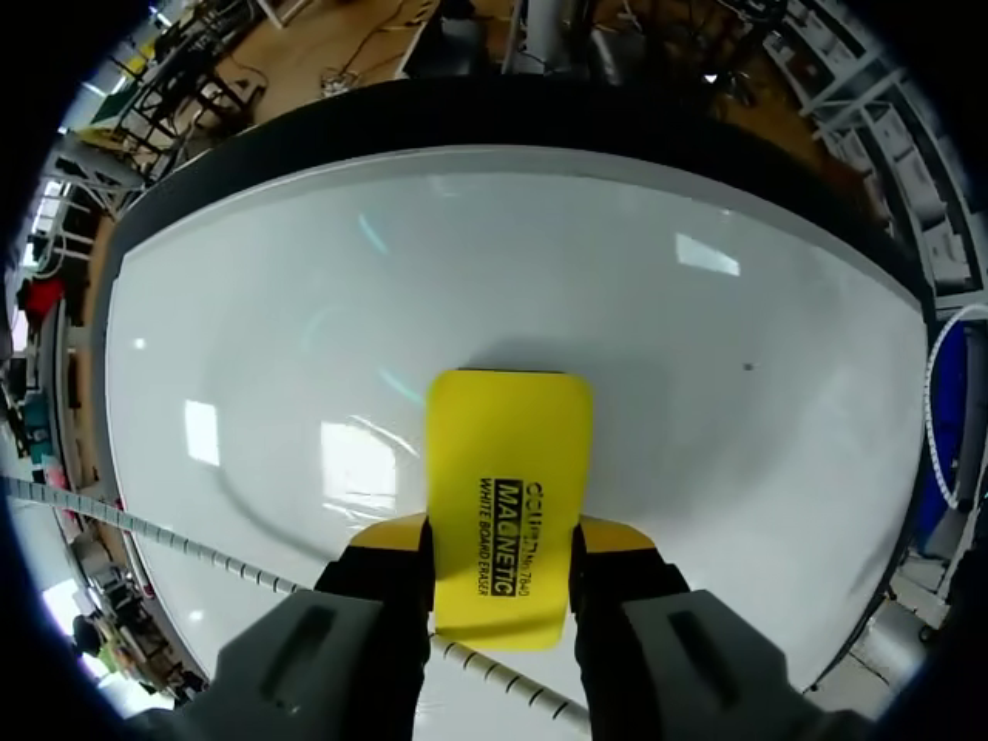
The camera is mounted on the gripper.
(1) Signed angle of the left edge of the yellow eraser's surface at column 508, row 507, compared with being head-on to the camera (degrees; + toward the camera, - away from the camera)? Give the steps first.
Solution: Normal (right, down, forward): x=-0.07, y=-0.04, z=-1.00
Result: -1
